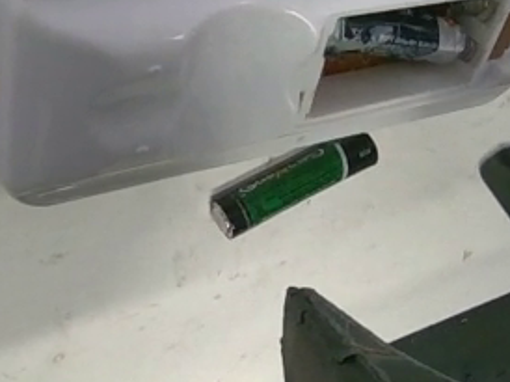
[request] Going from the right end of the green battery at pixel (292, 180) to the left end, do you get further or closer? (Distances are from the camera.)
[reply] closer
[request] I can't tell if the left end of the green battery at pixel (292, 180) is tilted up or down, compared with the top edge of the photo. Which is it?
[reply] down
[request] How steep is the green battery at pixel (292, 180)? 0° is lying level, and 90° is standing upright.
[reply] 3 deg
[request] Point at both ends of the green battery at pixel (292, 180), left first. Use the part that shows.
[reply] (214, 219) and (373, 141)
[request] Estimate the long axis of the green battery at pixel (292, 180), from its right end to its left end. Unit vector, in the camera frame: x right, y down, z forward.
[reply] x=-0.86, y=0.42, z=-0.29
